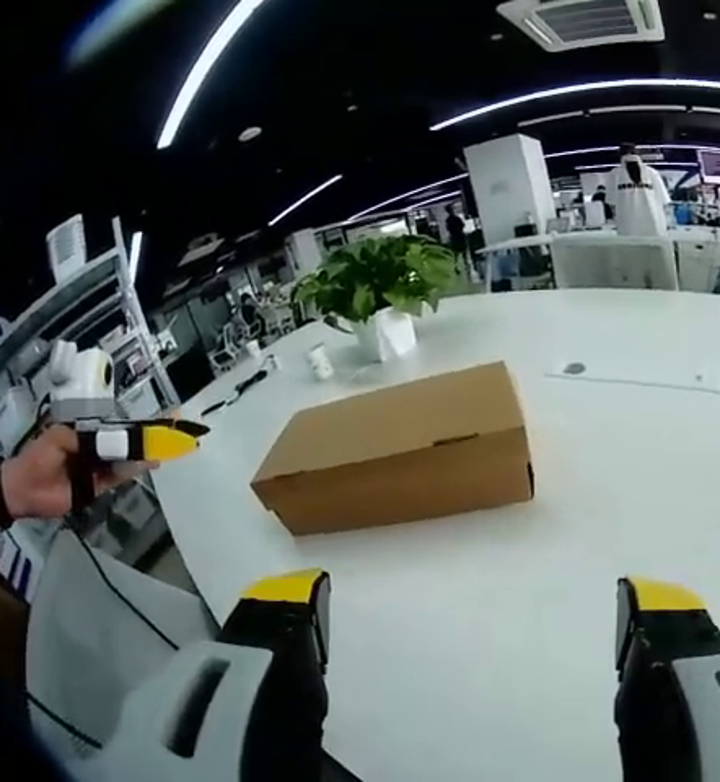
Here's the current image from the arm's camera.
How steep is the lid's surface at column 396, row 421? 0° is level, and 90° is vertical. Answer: 1°.
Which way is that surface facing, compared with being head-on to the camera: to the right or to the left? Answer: Left.
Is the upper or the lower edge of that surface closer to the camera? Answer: Lower.
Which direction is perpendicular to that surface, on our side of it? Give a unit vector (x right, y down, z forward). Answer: x=-0.37, y=-0.86, z=-0.34
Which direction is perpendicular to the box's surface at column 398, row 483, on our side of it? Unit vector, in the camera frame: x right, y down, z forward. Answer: x=-0.23, y=0.46, z=-0.86
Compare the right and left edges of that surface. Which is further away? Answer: Left.
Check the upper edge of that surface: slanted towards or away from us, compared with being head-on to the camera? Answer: Towards.
